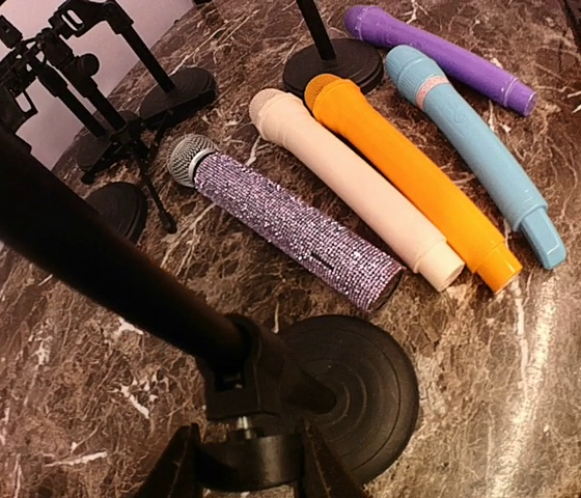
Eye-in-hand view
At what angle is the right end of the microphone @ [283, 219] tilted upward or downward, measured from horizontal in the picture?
35 degrees down.
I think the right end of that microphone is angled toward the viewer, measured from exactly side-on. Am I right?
Yes.
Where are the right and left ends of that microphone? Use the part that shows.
[389, 295] and [174, 146]
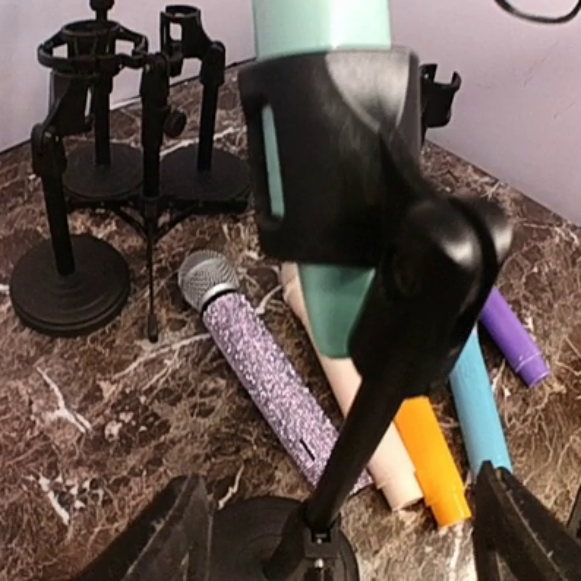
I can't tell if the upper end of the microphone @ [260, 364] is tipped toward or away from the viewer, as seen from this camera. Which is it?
Away.
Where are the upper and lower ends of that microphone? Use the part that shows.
[192, 253] and [333, 472]
